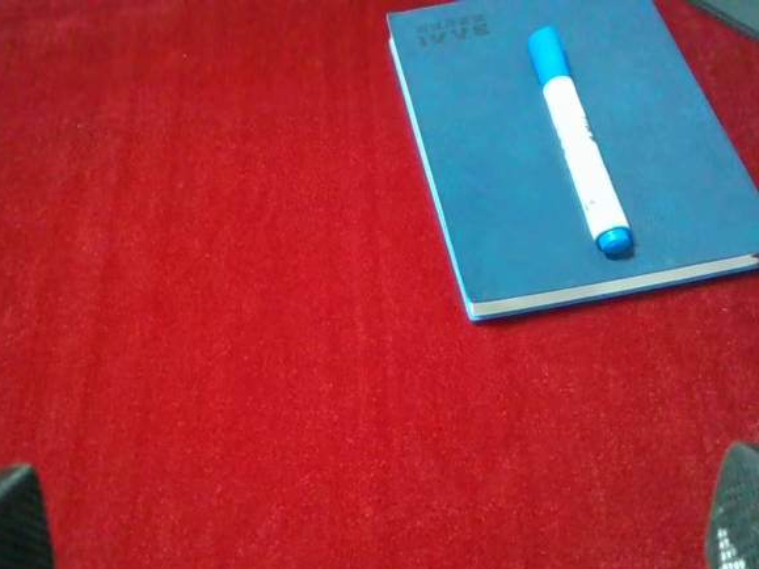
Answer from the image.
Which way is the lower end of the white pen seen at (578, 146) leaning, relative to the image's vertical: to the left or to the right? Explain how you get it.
Ends: lower (619, 258); upper (536, 30)
Result: to the right
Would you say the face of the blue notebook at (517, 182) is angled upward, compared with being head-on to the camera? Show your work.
Normal (right, down, forward): x=-0.03, y=-0.50, z=-0.86
Result: yes
